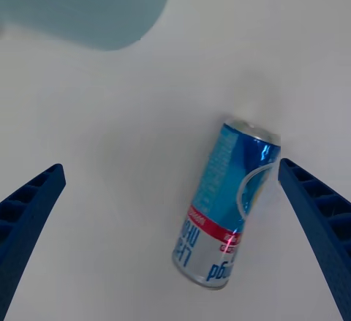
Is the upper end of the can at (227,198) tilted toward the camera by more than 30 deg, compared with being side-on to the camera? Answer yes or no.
no
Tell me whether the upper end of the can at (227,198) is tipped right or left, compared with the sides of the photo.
right
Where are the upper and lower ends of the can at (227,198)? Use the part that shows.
(254,125) and (194,281)
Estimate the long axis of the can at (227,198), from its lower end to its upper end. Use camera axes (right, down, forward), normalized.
[0.34, -0.90, -0.27]
